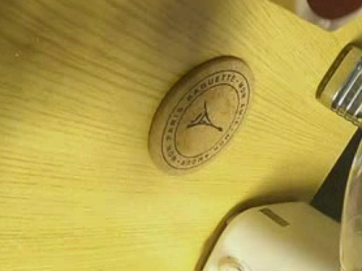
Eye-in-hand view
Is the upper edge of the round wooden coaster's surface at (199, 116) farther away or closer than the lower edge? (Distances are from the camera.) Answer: Closer.
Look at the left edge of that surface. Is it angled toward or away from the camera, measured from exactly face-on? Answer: Toward.
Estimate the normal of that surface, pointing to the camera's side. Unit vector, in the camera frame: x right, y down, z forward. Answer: x=0.64, y=0.50, z=-0.58
